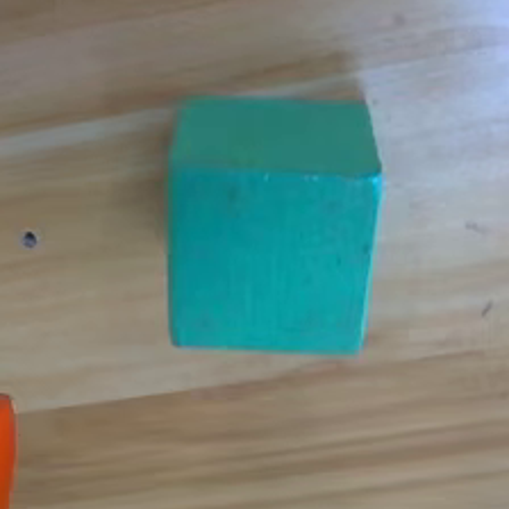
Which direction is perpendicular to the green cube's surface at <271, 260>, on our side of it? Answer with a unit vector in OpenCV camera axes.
(-0.02, 0.47, -0.88)
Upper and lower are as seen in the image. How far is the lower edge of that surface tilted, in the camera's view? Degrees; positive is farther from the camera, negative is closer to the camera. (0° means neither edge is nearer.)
28
